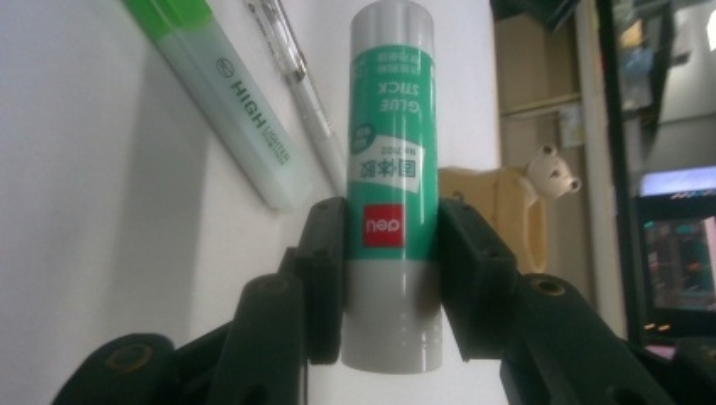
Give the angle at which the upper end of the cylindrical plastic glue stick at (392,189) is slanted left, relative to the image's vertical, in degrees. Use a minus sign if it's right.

0

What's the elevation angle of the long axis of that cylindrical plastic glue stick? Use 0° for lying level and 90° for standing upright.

0°.

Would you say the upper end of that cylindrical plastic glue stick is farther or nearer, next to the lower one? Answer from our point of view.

Farther.

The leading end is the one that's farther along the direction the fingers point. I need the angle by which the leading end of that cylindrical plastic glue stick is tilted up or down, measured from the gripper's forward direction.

Up by 62°.

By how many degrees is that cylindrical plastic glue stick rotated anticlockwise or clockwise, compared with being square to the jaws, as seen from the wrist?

Clockwise by 1°.

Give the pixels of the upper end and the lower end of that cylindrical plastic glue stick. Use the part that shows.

(392,0) and (391,371)

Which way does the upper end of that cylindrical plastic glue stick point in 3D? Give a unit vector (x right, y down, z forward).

(0.02, -0.98, 0.17)

